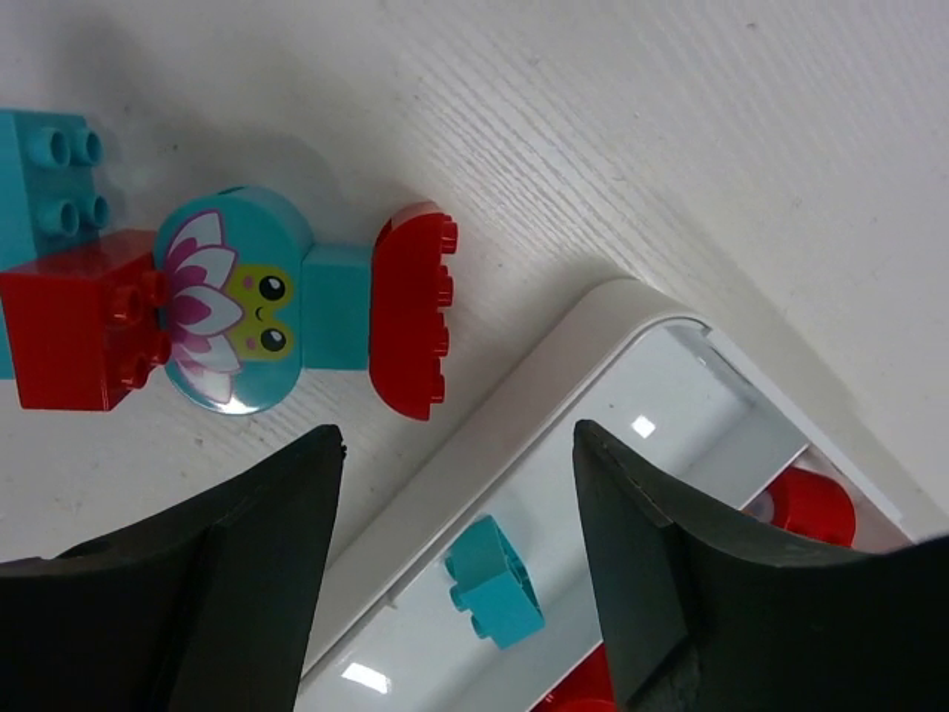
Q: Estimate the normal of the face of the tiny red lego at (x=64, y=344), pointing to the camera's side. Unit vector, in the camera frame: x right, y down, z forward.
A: x=0.18, y=0.32, z=-0.93
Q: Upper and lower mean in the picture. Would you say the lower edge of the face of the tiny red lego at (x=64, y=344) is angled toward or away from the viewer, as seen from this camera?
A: away
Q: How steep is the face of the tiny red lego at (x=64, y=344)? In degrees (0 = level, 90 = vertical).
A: 4 degrees
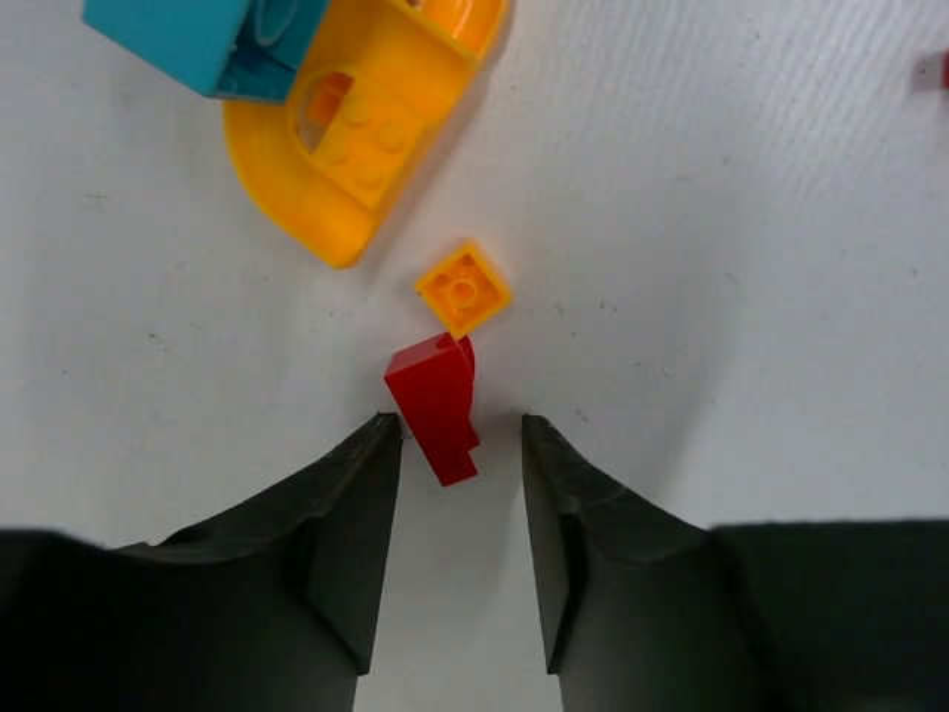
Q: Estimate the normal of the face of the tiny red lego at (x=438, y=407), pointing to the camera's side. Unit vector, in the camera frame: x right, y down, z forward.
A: x=0.05, y=0.40, z=-0.92
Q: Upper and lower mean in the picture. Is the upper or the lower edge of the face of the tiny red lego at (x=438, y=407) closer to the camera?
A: upper
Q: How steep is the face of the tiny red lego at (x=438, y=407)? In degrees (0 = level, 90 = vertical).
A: 5 degrees
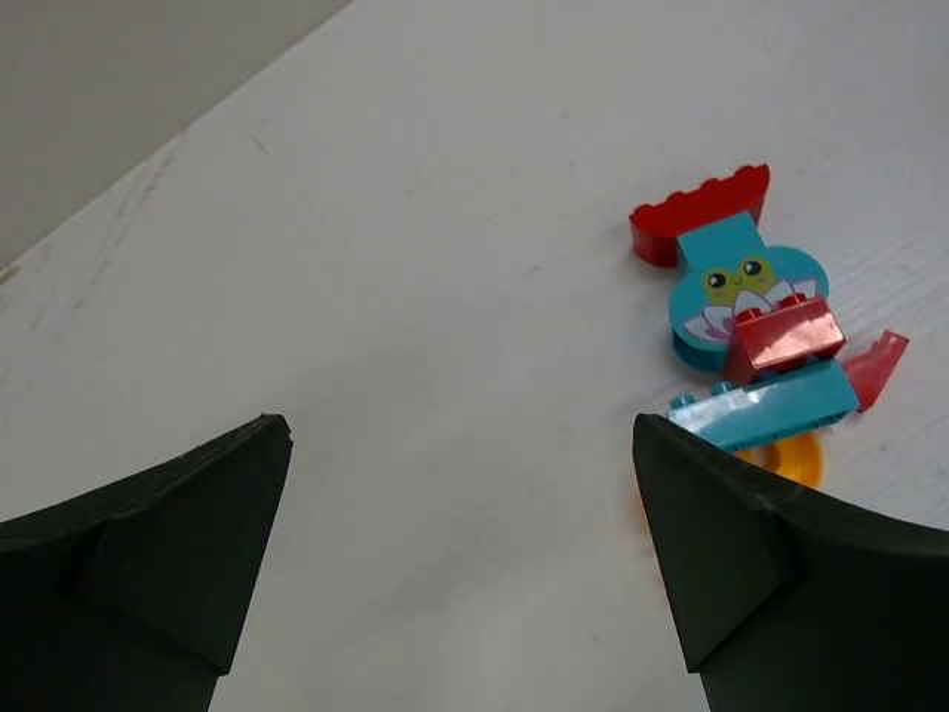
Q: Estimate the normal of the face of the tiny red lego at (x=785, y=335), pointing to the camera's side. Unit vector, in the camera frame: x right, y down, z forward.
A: x=-0.30, y=-0.24, z=-0.92
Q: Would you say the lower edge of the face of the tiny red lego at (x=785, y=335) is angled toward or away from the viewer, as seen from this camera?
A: toward
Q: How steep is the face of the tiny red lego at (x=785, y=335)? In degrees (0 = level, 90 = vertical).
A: 4 degrees
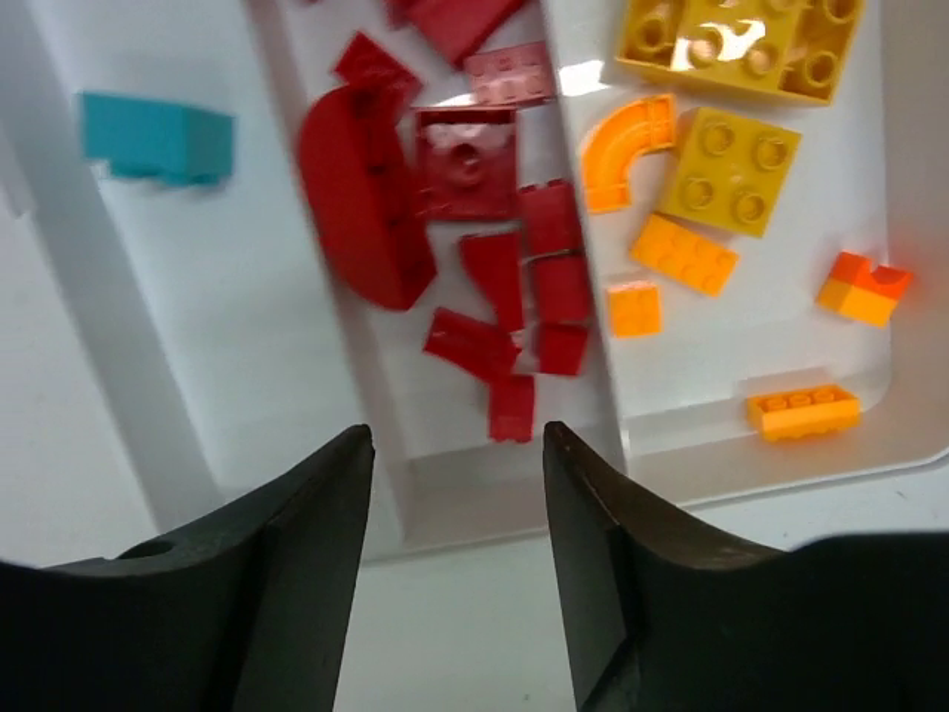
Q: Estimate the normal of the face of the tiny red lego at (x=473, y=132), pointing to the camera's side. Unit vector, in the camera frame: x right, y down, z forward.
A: x=-0.12, y=0.26, z=-0.96
